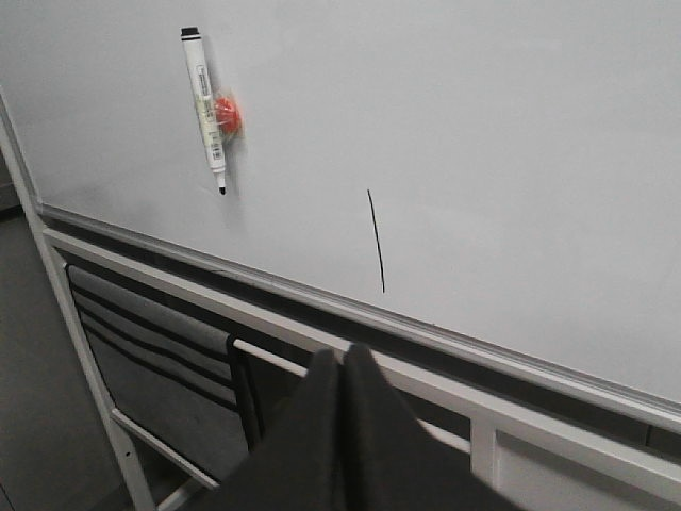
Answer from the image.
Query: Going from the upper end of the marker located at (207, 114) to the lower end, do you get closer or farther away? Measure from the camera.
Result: farther away
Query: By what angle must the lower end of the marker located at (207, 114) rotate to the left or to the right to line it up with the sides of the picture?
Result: turn it left by 12°
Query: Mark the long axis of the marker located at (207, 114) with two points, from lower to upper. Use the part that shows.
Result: (223, 194) and (188, 27)
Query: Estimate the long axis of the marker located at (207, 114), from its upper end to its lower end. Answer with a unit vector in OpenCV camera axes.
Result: [0.10, 0.89, 0.44]
